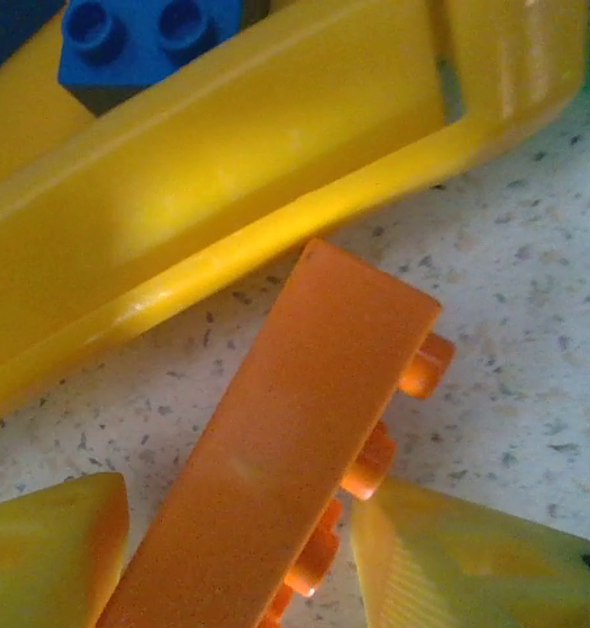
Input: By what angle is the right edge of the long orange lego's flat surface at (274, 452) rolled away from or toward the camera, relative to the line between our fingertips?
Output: 8° toward
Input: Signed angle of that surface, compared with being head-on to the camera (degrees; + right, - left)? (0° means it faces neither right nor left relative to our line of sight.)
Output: -4
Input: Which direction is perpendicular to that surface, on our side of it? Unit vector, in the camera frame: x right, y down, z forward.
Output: [-0.03, -0.06, -1.00]
